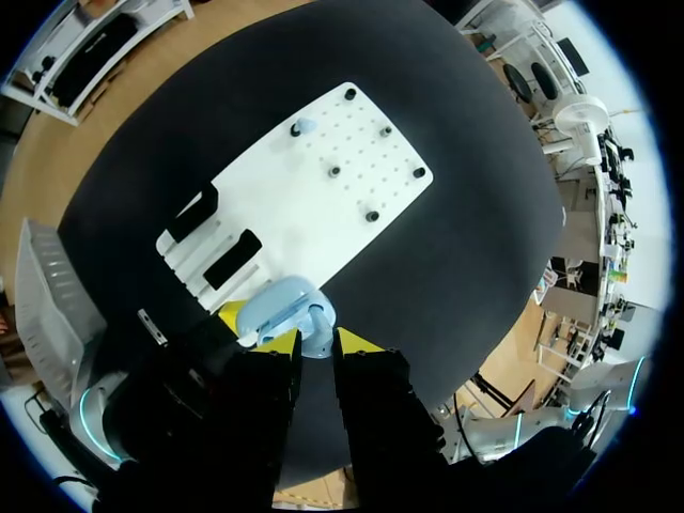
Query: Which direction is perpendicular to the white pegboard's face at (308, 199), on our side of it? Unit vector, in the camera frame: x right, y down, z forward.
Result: (0.22, 0.11, -0.97)
